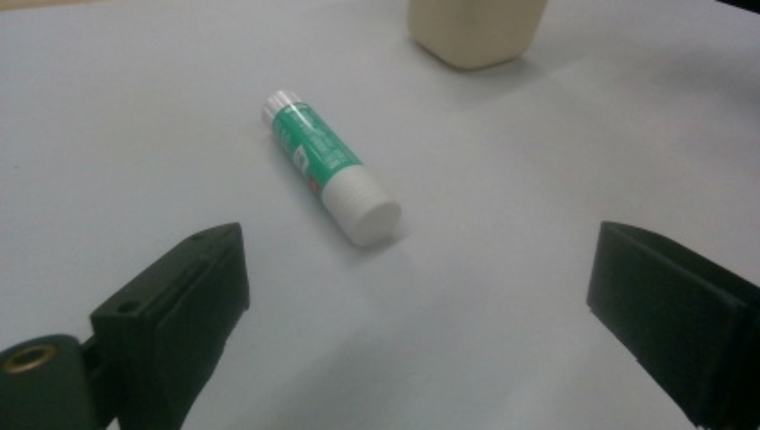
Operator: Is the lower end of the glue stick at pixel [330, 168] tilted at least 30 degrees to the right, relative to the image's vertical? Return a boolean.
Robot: True
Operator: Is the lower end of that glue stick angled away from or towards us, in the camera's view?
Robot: Towards us
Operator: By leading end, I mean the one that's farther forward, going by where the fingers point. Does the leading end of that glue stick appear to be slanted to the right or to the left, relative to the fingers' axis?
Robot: To the left
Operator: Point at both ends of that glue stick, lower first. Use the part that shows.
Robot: [385, 237] and [272, 95]
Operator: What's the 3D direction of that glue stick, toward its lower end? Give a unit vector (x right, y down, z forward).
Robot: [0.55, 0.67, -0.51]
